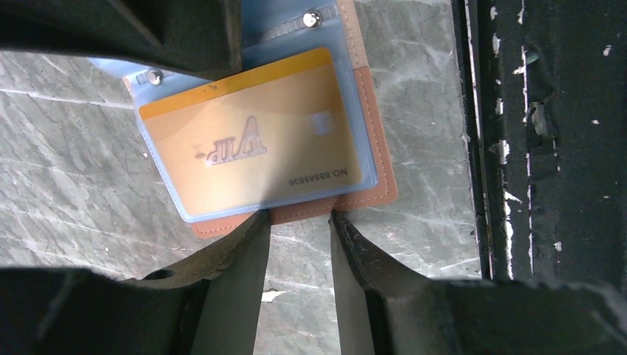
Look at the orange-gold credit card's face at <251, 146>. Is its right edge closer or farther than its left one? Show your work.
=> Normal (right, down, forward): (-0.16, 0.41, -0.90)
Result: Closer
